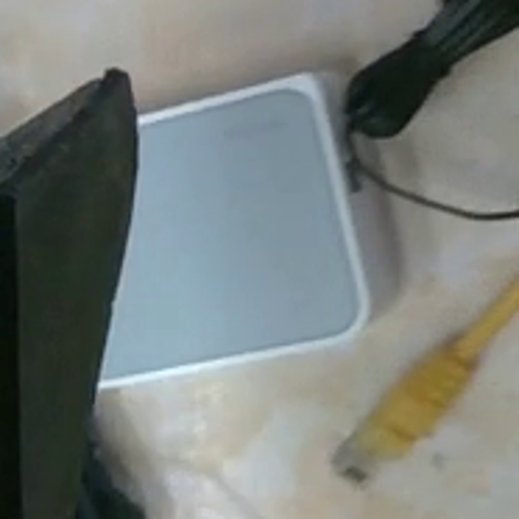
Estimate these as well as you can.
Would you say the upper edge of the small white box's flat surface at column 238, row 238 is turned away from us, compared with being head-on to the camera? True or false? False.
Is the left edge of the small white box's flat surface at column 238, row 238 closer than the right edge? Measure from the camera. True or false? False.
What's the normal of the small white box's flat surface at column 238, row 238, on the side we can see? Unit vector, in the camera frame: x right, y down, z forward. [-0.43, 0.16, -0.89]
